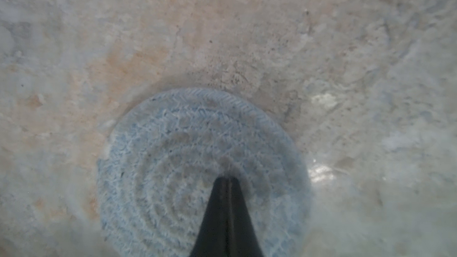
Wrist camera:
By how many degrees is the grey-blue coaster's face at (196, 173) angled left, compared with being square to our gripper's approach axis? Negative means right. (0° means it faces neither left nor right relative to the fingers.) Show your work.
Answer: Normal (right, down, forward): [-0.11, 0.43, -0.89]
Fingers: [0.01, -0.66, 0.75]
Result: 6
